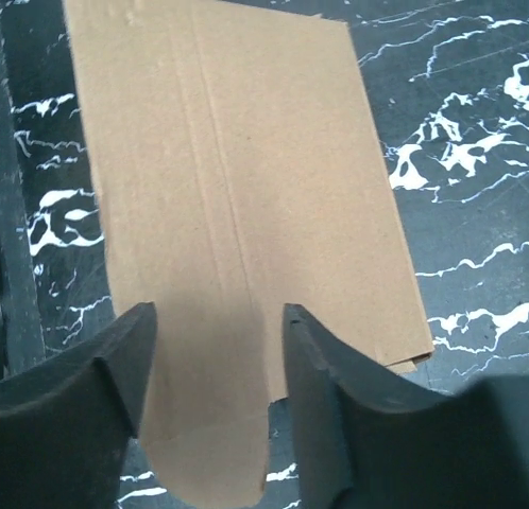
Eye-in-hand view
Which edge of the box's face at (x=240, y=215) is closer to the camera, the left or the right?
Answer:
left
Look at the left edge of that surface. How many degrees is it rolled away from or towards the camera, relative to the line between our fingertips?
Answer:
18° towards
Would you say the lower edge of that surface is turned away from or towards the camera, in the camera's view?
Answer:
towards
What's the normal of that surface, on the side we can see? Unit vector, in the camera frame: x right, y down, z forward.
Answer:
[0.38, -0.20, -0.90]
